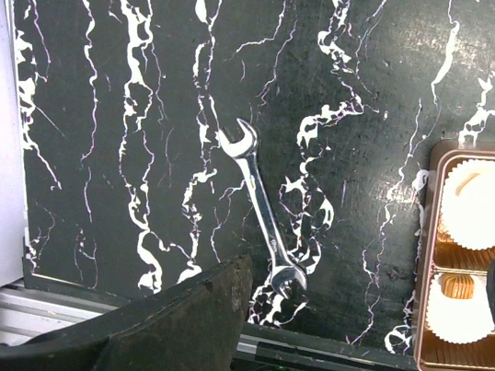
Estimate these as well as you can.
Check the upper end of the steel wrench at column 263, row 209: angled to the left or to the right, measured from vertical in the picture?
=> left
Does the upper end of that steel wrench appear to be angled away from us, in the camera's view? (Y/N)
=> N
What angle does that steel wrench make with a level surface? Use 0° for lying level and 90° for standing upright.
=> 1 degree
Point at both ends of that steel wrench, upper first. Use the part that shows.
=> column 233, row 119 and column 291, row 296
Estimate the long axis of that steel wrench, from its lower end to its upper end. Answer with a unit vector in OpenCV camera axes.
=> (-0.29, -0.94, -0.18)
